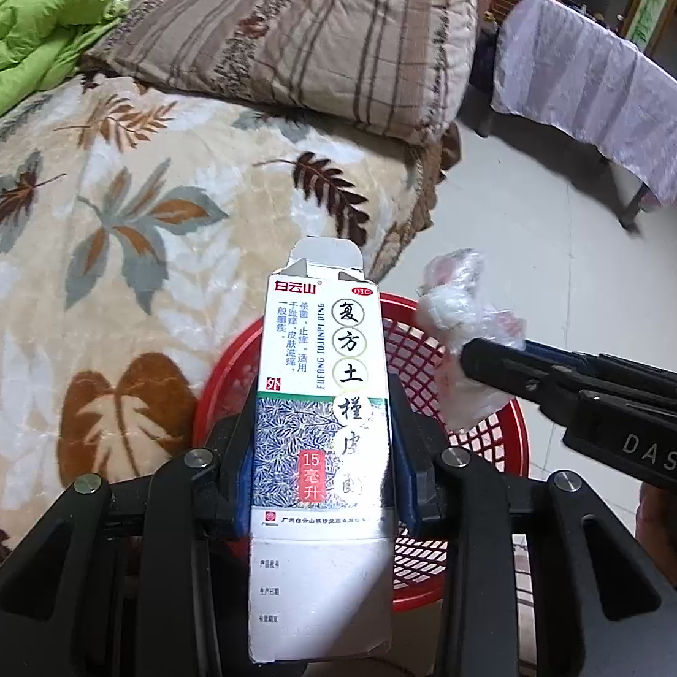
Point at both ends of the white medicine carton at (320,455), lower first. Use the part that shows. (314,666) and (326,237)
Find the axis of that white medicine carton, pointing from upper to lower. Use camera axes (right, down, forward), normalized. (-0.01, 0.89, -0.46)
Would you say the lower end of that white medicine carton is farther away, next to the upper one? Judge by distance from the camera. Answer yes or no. no
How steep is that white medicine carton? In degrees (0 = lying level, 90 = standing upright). 4 degrees
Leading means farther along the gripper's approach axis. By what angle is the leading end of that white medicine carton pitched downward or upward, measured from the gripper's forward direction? 40 degrees upward
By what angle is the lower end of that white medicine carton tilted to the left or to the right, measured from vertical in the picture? 2 degrees to the left
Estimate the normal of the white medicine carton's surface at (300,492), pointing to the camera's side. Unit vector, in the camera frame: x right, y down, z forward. (0.20, -0.45, -0.87)
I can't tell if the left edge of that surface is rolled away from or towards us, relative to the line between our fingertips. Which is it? towards us
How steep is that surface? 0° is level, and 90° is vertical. 4 degrees
